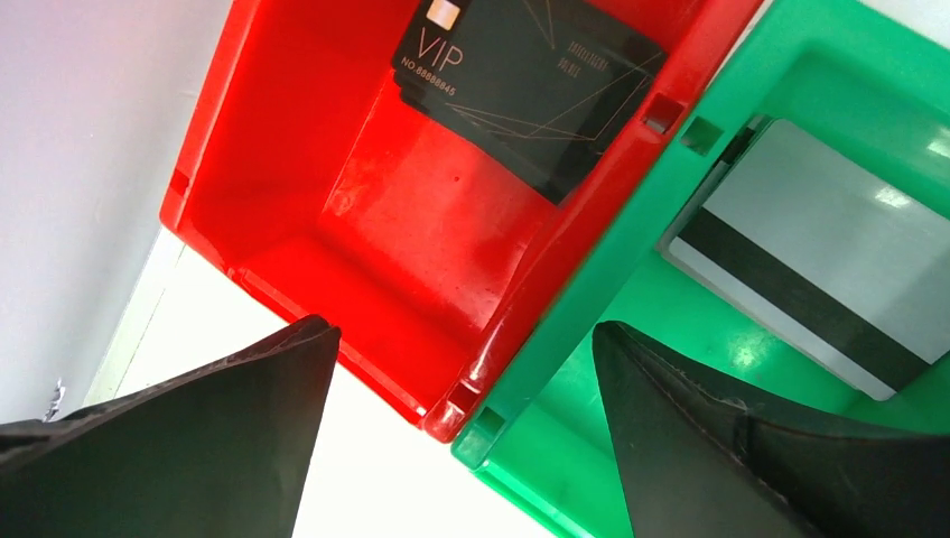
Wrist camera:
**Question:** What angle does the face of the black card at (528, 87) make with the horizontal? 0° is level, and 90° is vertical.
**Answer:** 5 degrees

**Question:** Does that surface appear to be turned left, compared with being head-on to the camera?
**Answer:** Yes

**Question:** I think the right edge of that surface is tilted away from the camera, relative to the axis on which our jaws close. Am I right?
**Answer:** No

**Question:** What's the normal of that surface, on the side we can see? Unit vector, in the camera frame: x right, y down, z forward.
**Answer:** (-0.29, 0.20, -0.94)

